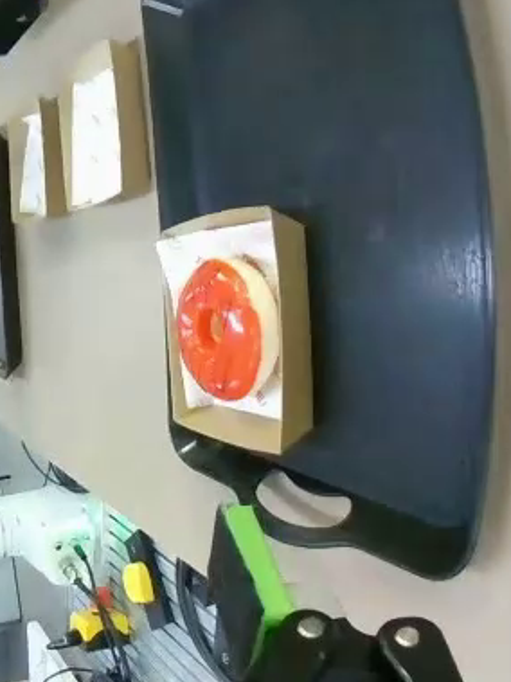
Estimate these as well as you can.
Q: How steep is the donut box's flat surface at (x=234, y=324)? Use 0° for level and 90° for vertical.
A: 4°.
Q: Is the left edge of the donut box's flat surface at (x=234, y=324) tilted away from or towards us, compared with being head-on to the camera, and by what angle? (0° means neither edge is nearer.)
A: Away from us by 48°.
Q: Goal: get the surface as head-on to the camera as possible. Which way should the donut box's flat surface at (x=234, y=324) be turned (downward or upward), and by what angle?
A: Turn it upward by 5°.
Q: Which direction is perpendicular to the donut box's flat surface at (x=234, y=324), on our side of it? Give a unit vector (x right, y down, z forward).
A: [-0.72, 0.08, -0.69]
